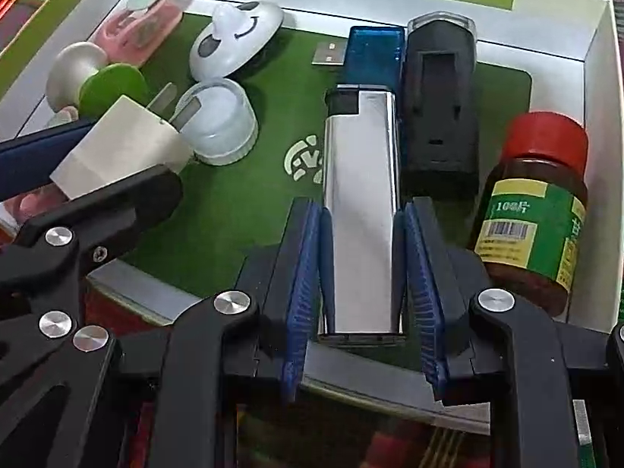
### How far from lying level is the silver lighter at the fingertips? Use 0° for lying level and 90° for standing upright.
4 deg

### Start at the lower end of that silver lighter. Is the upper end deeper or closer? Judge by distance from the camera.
deeper

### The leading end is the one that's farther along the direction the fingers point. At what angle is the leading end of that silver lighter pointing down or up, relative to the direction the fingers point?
up by 41 deg

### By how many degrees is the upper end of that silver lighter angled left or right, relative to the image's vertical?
left by 1 deg

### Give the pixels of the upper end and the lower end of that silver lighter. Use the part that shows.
column 359, row 84 and column 362, row 344

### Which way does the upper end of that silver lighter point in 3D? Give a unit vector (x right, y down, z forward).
[0.03, -0.95, 0.30]

